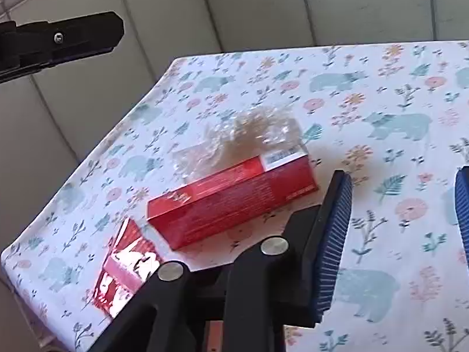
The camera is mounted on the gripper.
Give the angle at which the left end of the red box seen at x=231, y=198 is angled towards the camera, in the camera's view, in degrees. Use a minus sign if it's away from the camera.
-10

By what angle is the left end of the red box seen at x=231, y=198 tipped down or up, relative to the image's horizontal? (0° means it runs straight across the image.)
down by 23 deg

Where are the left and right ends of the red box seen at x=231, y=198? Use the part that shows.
x=152, y=231 and x=311, y=163

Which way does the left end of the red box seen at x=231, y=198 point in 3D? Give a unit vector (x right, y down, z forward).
[-0.91, 0.39, 0.13]

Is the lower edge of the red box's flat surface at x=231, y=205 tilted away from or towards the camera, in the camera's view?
away

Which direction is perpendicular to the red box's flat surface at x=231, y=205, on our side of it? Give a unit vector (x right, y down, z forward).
[0.16, 0.62, -0.77]

